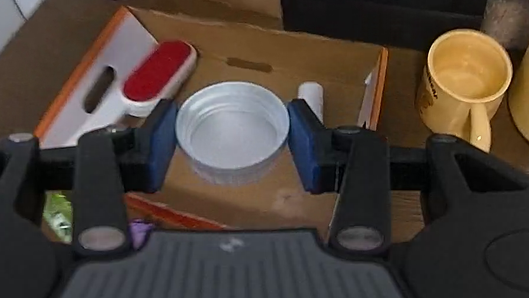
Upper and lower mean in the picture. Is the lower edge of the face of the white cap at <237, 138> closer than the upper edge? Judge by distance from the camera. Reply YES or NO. YES
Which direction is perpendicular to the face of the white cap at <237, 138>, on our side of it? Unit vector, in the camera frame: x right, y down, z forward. x=0.02, y=-0.58, z=-0.82
